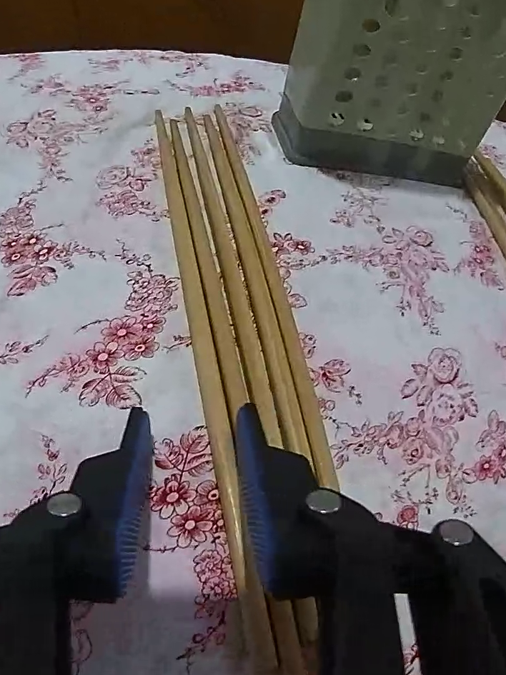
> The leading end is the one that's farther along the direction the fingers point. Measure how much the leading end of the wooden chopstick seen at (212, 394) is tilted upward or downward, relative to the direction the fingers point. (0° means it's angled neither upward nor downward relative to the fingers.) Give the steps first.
Ends: upper (159, 110); lower (263, 673)
Axis, lower to upper (right, down, forward): (-0.22, -0.84, 0.50)
Fingers: (-0.14, -0.33, 0.94)
Result: 39 degrees upward
